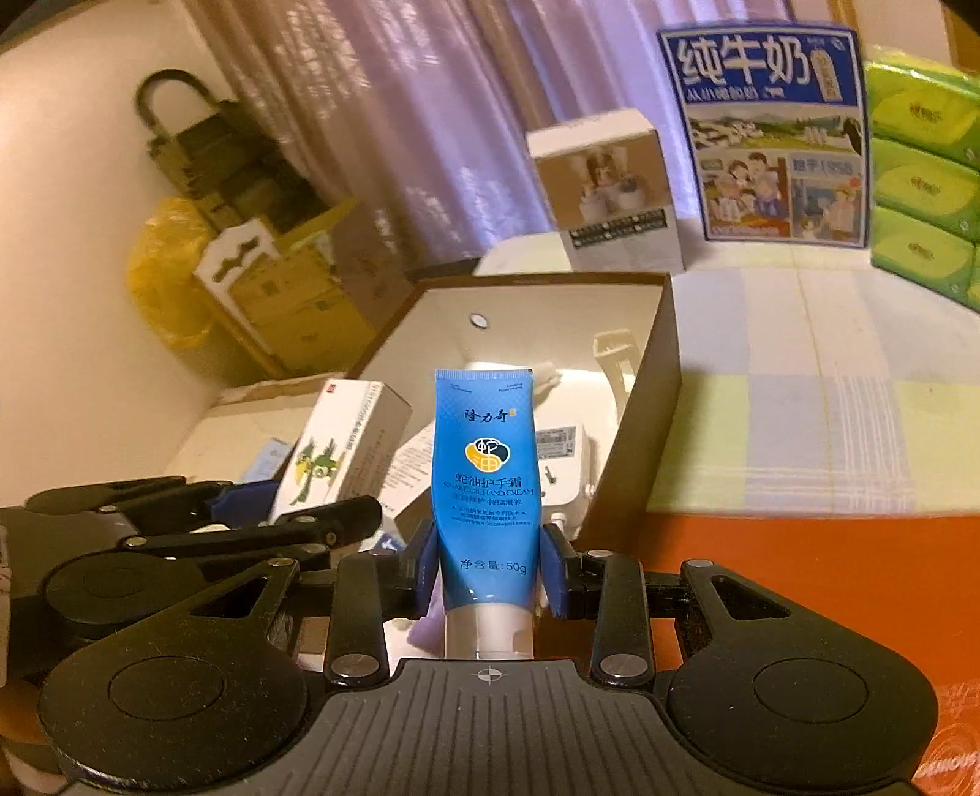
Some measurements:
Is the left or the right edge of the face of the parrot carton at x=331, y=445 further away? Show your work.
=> Normal (right, down, forward): [-0.33, -0.49, -0.80]
Result: the left edge
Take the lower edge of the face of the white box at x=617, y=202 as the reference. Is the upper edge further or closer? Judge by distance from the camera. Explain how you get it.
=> Normal (right, down, forward): [-0.04, 0.72, -0.69]
Result: closer
